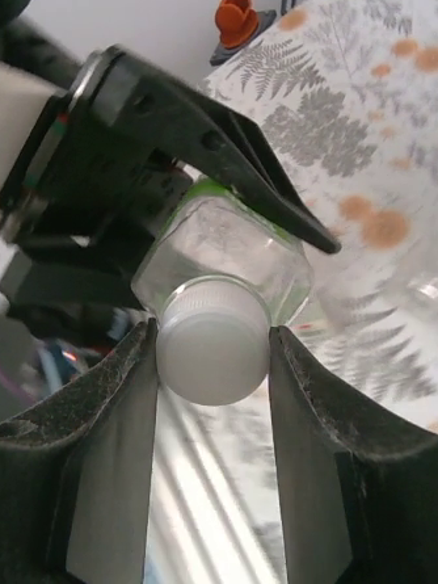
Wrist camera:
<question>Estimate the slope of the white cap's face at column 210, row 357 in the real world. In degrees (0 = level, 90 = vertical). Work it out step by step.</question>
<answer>Normal (right, down, forward): [0.07, 0.33, -0.94]
Up: [-0.41, -0.41, -0.81]
Result: 53 degrees</answer>
